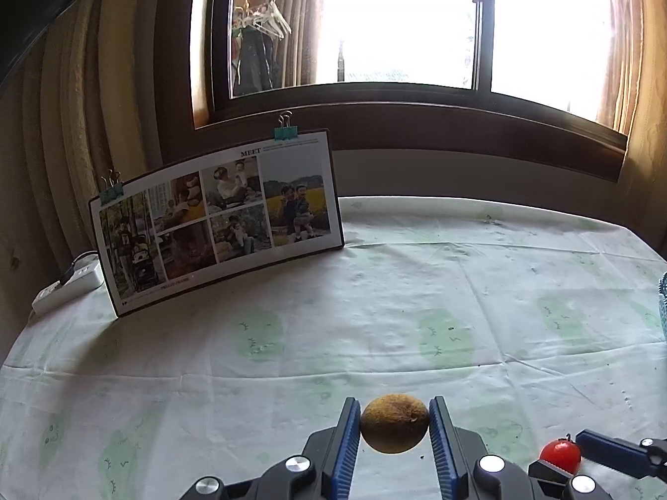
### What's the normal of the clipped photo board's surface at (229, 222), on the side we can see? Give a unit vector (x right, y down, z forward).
x=0.27, y=0.13, z=-0.95

